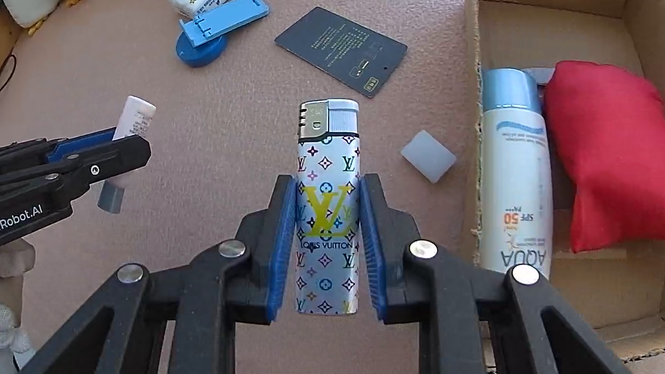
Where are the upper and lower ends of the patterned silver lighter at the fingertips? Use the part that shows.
(330, 99) and (327, 315)
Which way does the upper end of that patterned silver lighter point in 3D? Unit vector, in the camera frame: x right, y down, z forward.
(0.01, -1.00, 0.06)
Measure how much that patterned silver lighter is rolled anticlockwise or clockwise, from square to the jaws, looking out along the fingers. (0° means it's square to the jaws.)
clockwise by 1°
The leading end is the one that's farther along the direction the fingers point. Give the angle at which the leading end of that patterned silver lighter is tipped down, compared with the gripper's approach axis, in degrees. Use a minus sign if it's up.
-56
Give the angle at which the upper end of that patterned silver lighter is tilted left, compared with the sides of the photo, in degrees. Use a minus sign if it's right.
-1
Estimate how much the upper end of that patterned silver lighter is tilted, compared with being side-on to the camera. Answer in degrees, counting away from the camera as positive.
0
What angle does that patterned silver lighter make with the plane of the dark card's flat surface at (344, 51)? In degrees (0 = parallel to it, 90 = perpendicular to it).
10°
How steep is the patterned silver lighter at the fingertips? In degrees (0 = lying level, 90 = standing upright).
10°
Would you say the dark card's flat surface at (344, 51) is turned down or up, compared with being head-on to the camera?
up
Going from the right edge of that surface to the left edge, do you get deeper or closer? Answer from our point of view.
deeper
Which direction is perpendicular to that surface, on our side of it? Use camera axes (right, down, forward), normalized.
(-0.21, -0.24, -0.95)
